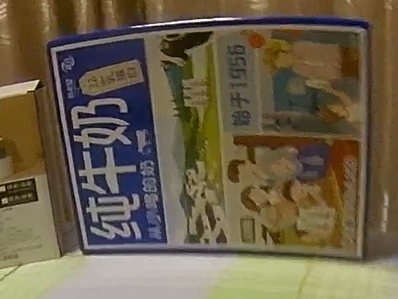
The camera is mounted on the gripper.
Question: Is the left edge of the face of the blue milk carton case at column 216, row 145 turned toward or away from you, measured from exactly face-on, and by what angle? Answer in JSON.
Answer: {"direction": "away", "degrees": 11}

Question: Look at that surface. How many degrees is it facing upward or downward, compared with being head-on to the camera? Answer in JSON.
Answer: {"direction": "down", "degrees": 10}

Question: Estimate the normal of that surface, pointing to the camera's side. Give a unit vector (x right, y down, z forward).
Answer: (-0.22, 0.18, -0.96)

